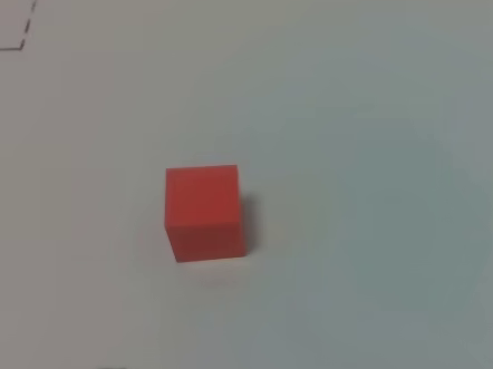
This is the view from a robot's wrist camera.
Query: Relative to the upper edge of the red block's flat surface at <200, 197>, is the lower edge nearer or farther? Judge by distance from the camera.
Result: Nearer
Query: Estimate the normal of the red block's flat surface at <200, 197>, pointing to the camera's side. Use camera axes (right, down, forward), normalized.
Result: x=-0.06, y=-0.59, z=-0.81
